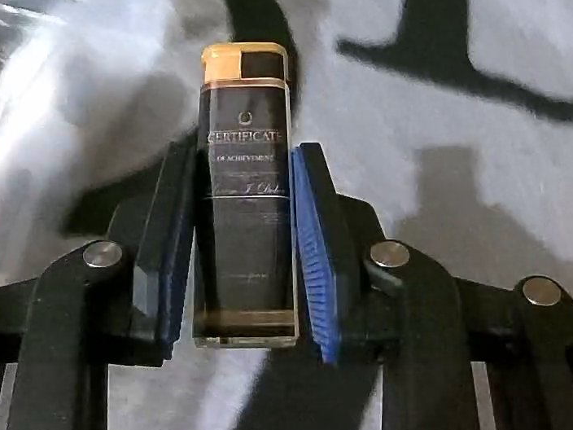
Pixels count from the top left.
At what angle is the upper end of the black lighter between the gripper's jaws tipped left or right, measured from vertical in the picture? 1° left
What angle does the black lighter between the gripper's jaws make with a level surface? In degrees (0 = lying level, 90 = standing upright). 16°
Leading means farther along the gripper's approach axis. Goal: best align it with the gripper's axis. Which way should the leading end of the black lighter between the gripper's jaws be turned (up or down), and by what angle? turn it 45° down
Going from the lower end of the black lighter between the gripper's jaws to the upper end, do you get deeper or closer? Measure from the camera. deeper
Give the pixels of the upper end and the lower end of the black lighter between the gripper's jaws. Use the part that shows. (244, 42) and (251, 347)
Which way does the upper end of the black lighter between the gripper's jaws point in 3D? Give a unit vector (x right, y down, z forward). (-0.05, -0.98, 0.18)
